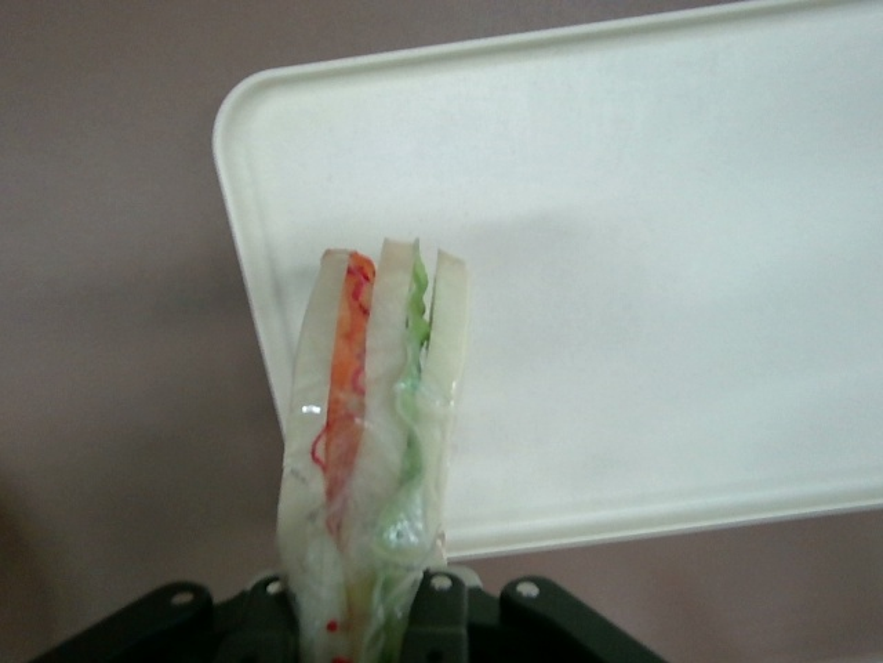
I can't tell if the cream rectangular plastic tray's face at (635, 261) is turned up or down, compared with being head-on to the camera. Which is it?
Down.

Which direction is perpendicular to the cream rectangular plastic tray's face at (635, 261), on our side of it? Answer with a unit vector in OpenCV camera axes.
(0.00, 0.28, -0.96)

